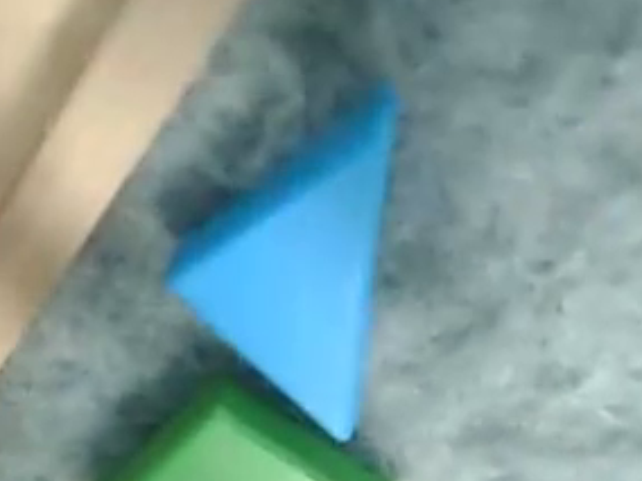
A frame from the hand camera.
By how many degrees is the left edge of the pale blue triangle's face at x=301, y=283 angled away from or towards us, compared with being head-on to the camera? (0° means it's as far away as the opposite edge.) away from us by 1°
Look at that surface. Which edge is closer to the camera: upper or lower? the upper edge
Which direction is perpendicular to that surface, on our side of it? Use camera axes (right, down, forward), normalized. x=0.00, y=0.56, z=-0.83
